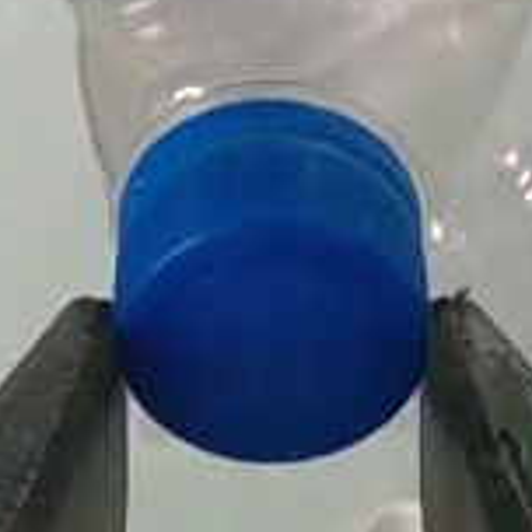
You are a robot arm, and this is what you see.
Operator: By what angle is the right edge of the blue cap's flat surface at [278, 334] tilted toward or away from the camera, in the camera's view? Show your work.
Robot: Normal (right, down, forward): (0.04, 0.47, -0.88)
Result: away by 3°
